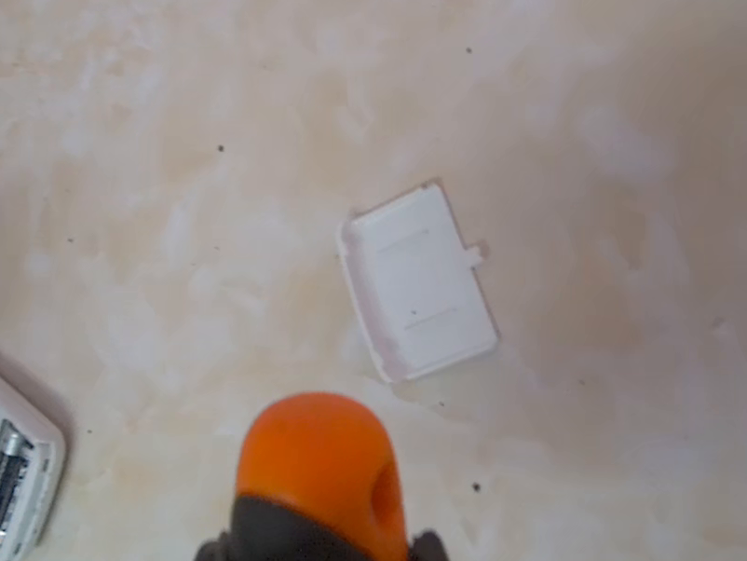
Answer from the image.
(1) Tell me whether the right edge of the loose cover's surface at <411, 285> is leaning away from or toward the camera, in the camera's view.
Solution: toward
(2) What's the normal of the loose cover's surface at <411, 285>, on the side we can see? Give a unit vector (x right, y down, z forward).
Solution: x=-0.40, y=-0.04, z=-0.91
